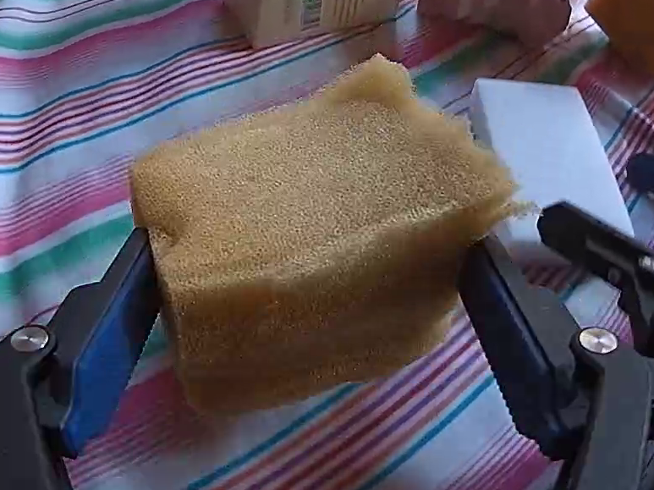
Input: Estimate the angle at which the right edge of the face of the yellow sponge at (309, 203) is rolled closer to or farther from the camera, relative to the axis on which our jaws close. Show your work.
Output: Normal (right, down, forward): x=-0.04, y=-0.58, z=-0.81
Line between the fingertips: x=1.00, y=0.00, z=0.04
Result: 4° closer.
